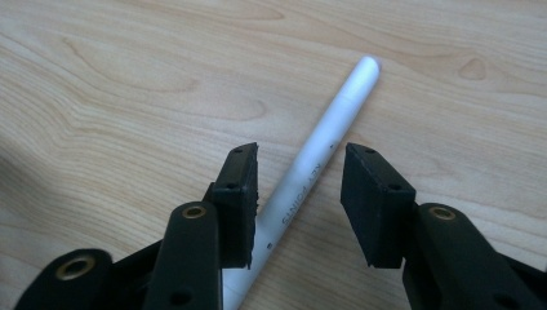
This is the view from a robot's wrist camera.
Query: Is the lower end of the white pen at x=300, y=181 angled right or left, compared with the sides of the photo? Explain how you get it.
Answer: Ends: lower x=224, y=309; upper x=373, y=57
Result: left
